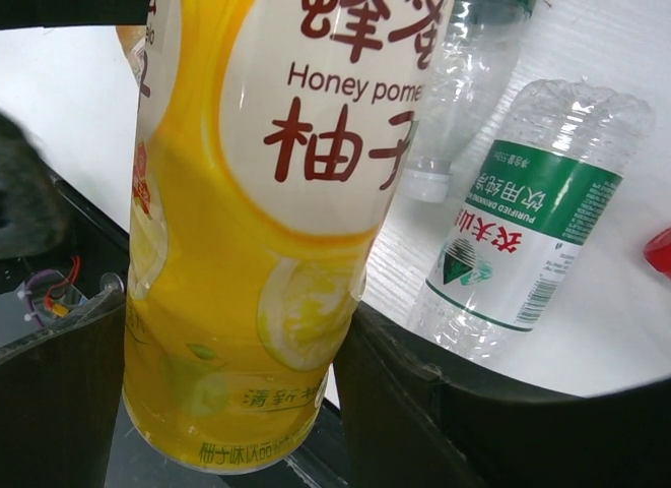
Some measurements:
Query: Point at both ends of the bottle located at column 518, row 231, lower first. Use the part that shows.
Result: column 448, row 352 and column 602, row 87
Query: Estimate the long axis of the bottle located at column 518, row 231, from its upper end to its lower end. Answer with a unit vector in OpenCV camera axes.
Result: [-0.39, 0.89, 0.24]
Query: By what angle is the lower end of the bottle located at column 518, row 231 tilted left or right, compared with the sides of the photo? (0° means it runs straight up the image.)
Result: 30 deg left.
